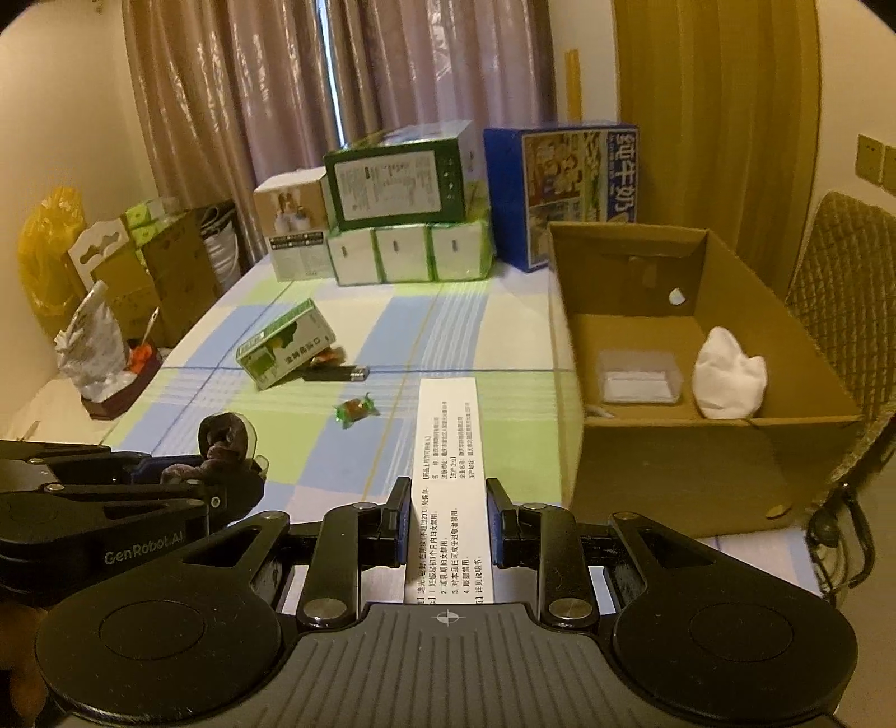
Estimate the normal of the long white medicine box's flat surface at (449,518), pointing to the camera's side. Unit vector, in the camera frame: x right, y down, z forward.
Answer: (-0.04, -0.84, -0.55)
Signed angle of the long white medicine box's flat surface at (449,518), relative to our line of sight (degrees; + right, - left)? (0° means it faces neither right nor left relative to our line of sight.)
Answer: -3
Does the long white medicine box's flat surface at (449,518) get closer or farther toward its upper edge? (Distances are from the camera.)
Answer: farther
